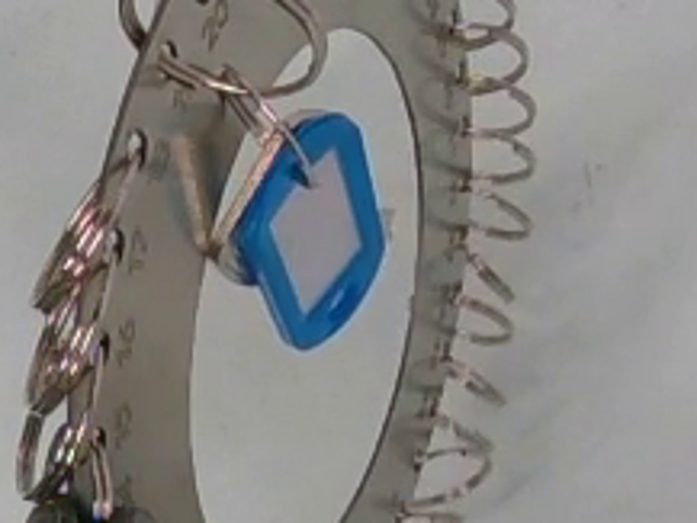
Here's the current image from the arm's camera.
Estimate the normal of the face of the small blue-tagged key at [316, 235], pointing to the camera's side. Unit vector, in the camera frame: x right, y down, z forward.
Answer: [0.81, 0.28, -0.52]
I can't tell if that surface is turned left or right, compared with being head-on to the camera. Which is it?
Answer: Right.
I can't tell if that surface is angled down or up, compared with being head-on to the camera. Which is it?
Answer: Down.
